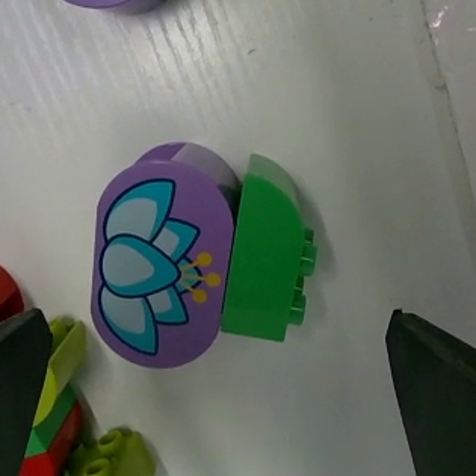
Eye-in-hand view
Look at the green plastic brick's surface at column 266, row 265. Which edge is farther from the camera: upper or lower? lower
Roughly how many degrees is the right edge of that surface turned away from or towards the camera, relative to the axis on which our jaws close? 1° towards
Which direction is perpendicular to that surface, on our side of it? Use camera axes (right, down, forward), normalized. (-0.02, 0.31, -0.95)
